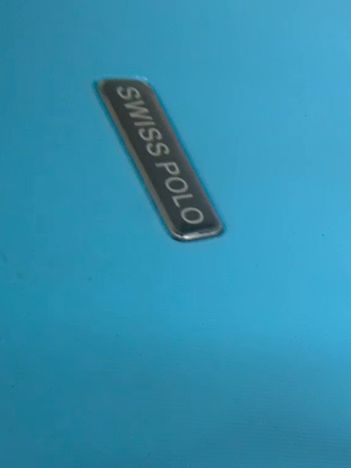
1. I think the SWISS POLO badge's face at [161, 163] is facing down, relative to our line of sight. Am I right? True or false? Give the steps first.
Normal (right, down, forward): (-0.03, -0.61, -0.80)
Result: false
